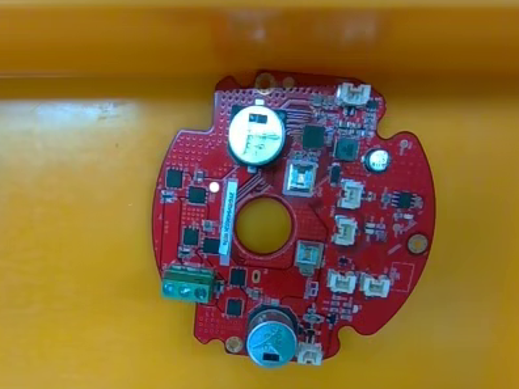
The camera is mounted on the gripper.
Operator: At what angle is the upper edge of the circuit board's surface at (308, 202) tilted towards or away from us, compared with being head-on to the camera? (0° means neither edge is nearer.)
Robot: towards us by 5°
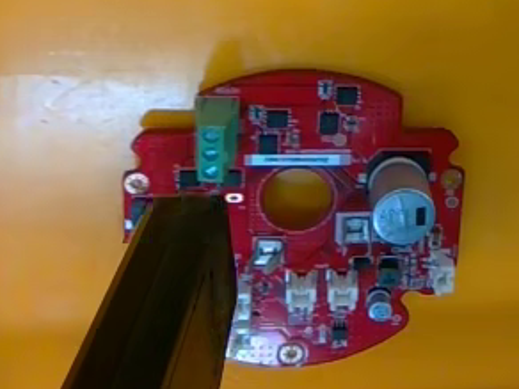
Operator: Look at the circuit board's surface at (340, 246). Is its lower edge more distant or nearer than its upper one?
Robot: more distant
